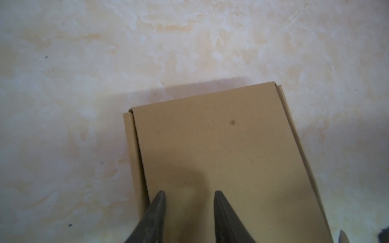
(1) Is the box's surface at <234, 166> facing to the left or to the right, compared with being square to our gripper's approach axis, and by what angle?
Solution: Right by 13°.
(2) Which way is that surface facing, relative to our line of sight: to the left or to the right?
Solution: Right.
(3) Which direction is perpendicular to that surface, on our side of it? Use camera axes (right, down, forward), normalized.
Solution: (0.23, -0.20, -0.95)
